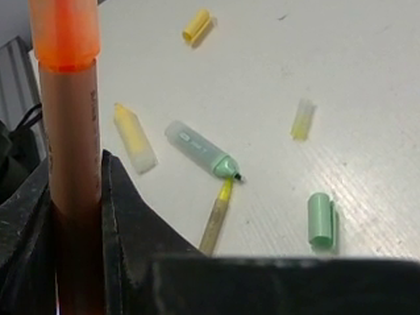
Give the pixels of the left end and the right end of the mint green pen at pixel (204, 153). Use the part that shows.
(168, 126) and (242, 180)
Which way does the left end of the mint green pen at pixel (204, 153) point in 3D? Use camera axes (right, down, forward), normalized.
x=-0.68, y=-0.50, z=0.54
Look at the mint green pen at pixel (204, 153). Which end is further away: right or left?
left
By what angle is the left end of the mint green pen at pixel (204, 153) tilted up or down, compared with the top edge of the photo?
36° up
